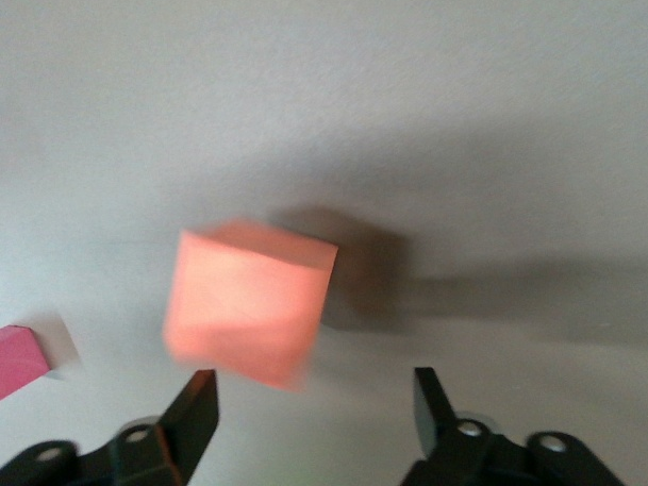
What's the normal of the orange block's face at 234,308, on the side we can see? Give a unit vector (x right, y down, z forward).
[-0.44, 0.23, -0.87]
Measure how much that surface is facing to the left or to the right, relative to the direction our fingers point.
24° left
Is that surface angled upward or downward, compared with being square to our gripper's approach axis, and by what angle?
6° down
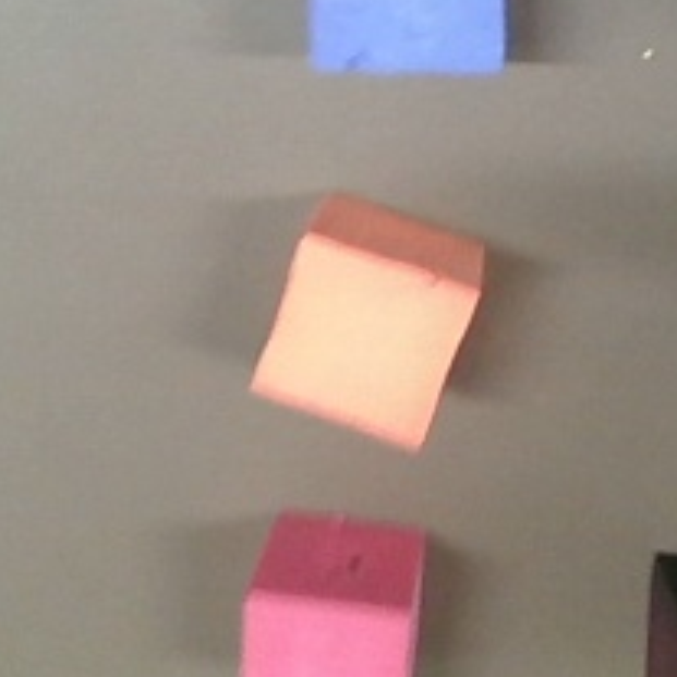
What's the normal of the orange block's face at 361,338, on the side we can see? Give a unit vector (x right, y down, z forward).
[-0.14, 0.33, -0.93]
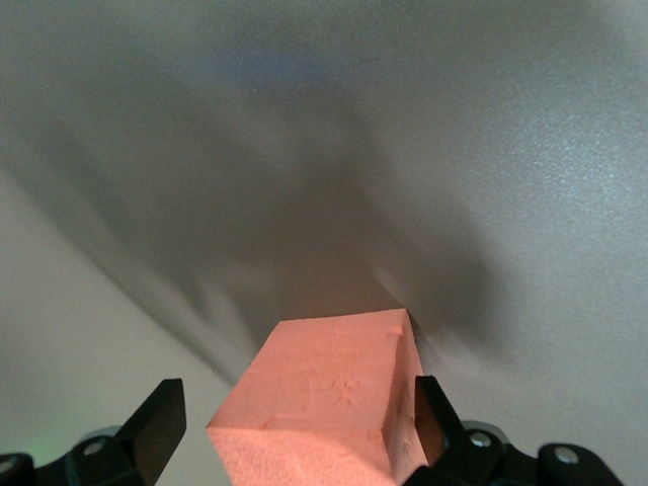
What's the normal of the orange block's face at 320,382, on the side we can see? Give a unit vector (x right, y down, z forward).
[-0.26, -0.90, -0.35]
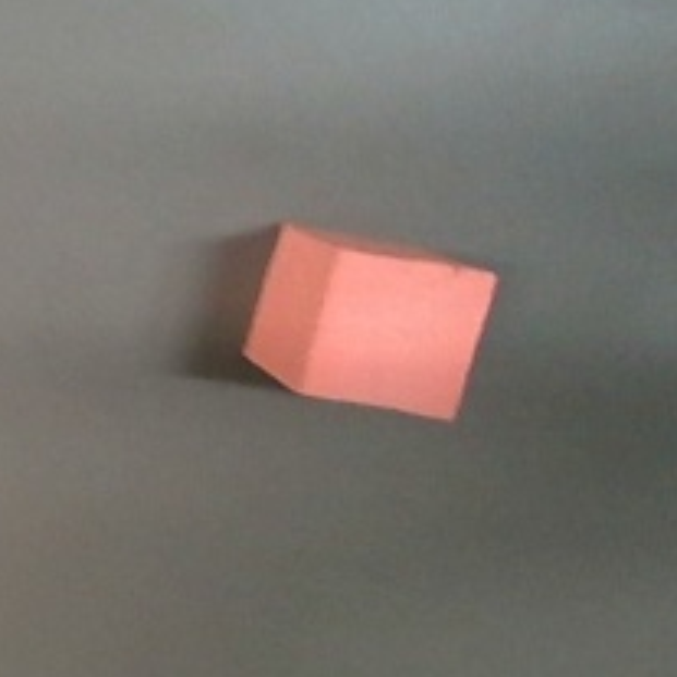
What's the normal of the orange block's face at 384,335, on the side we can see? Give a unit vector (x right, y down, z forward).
[0.40, 0.25, -0.89]
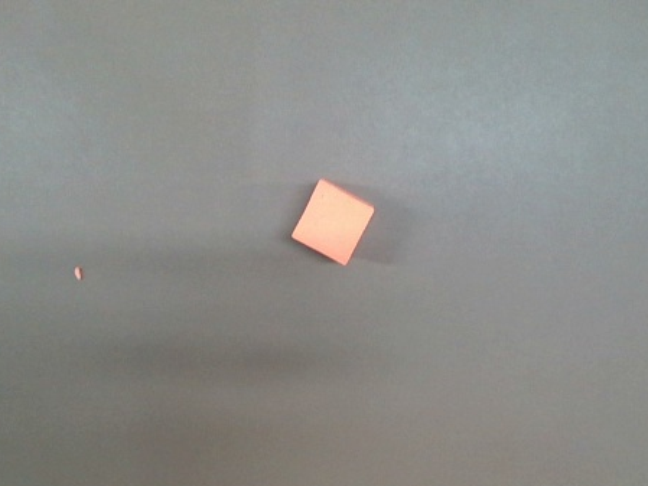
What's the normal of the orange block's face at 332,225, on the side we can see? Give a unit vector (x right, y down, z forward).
[-0.12, 0.11, -0.99]
